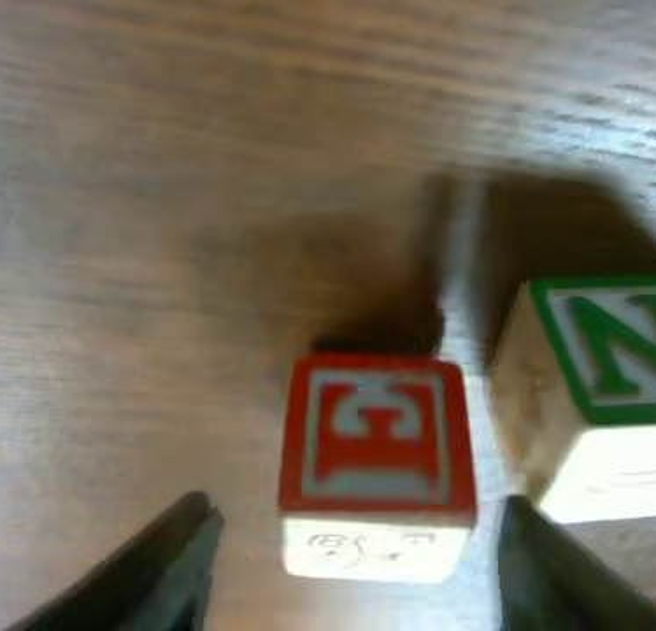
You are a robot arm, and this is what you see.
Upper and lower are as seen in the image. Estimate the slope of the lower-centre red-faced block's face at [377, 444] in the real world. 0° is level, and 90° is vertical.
86°
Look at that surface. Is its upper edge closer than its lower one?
nope
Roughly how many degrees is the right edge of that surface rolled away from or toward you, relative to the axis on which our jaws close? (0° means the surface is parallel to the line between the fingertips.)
4° away
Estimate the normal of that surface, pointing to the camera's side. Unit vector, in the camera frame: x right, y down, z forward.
(0.04, -0.64, -0.77)
